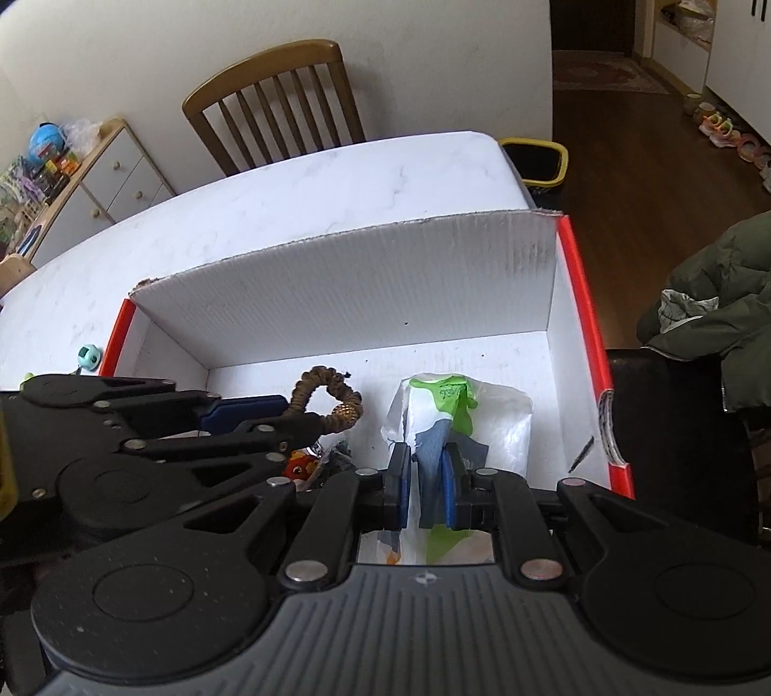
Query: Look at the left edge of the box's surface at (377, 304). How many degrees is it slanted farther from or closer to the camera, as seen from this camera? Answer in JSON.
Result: {"direction": "farther", "degrees": 5}
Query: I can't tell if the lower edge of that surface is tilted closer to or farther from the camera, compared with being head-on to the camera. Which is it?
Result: farther
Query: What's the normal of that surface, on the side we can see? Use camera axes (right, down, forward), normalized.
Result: (-0.04, 0.84, -0.53)
